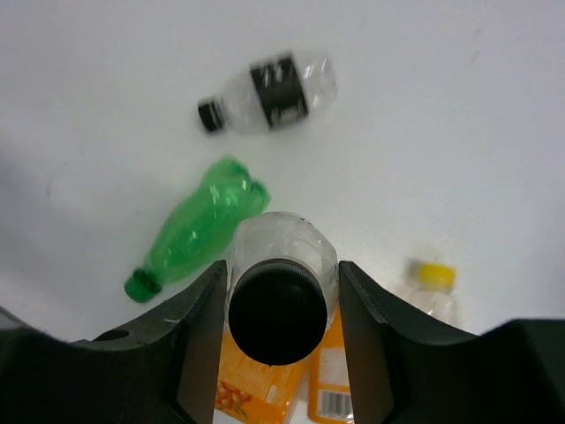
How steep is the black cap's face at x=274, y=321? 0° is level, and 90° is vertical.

11°

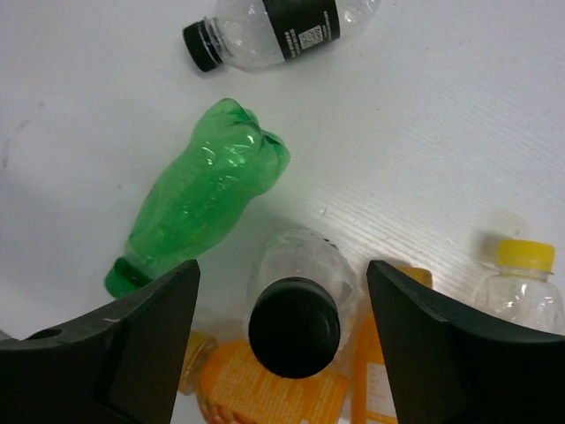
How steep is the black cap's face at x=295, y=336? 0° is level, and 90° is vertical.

3°

